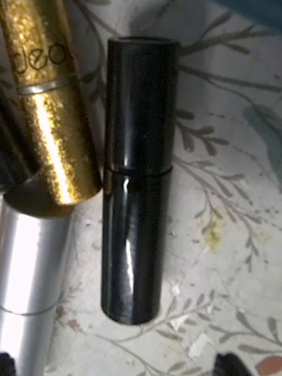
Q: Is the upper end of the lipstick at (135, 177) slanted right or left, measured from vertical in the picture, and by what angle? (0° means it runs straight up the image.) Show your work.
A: Ends: upper (137, 36); lower (133, 324)
Result: 1 degree right
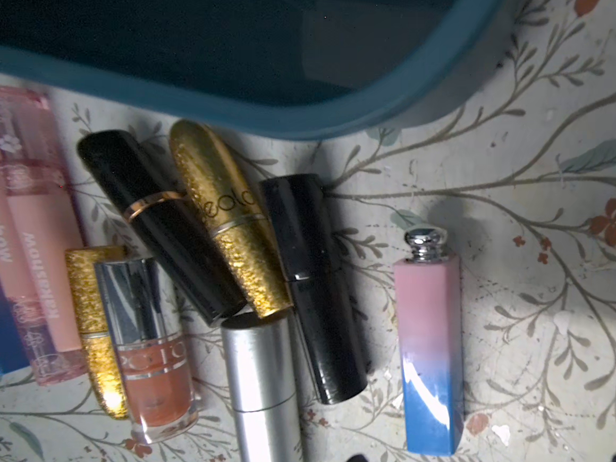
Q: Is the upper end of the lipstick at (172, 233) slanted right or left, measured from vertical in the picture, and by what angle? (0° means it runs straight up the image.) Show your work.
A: Ends: upper (97, 132); lower (232, 315)
Result: 36 degrees left
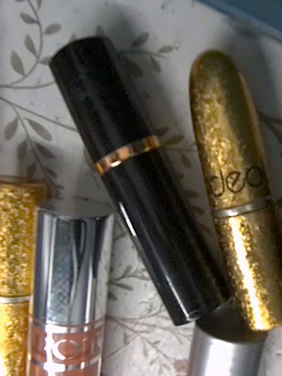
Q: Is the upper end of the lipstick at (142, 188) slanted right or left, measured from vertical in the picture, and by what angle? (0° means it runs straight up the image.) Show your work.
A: Ends: upper (70, 42); lower (204, 314)
Result: 26 degrees left
